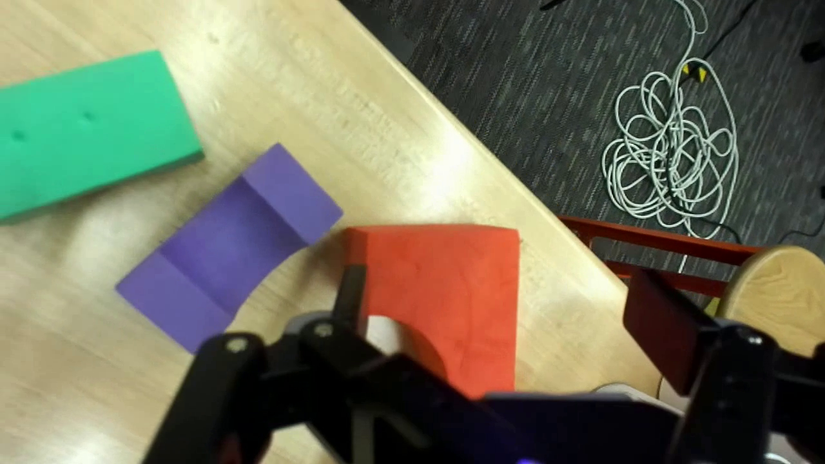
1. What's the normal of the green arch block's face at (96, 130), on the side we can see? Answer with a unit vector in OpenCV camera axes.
x=0.34, y=0.09, z=-0.94
